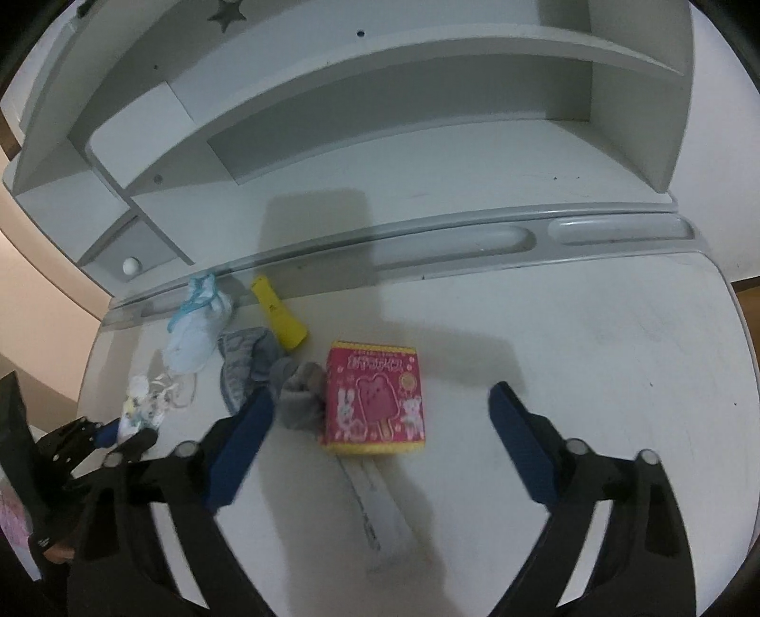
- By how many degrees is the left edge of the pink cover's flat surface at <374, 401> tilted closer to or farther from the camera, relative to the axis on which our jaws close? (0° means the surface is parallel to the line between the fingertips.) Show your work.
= Normal (right, down, forward): (0.28, -0.52, -0.80)
Line between the fingertips: (1.00, 0.00, 0.00)
Result: 16° closer
